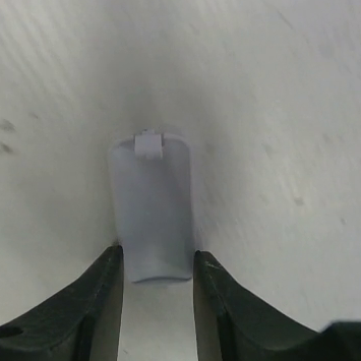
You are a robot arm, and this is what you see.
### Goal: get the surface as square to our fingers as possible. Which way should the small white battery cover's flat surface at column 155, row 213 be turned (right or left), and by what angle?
Turn it left by 4°

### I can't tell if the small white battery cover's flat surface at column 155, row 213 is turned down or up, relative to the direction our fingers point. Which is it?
Up

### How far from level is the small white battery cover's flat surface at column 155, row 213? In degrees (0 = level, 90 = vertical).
1°

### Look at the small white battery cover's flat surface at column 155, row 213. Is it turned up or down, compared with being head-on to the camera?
Down

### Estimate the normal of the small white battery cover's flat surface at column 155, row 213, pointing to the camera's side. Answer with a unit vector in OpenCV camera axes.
x=0.10, y=0.46, z=-0.88

